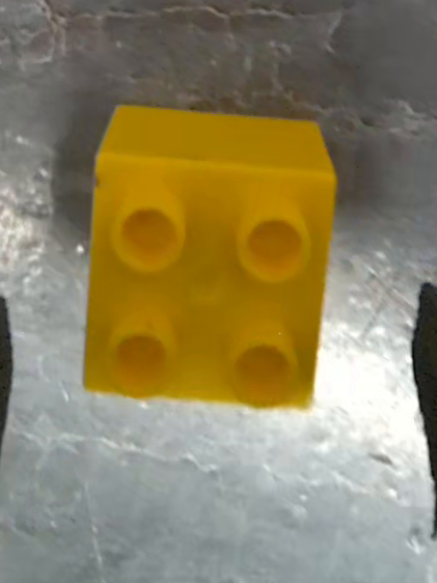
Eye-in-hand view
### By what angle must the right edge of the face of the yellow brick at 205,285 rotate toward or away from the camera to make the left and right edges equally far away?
0°

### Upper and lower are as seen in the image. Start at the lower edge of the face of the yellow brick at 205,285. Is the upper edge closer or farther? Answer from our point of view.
closer

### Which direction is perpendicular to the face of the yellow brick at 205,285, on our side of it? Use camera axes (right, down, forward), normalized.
x=0.02, y=0.52, z=-0.85

